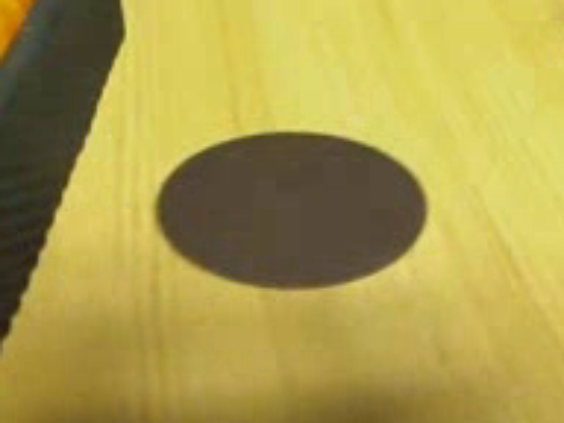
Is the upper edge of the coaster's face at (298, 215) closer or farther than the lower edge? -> farther
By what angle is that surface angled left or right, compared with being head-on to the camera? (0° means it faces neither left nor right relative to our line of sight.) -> right by 3 deg
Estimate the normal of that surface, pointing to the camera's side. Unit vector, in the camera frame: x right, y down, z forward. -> [0.03, -0.58, -0.81]
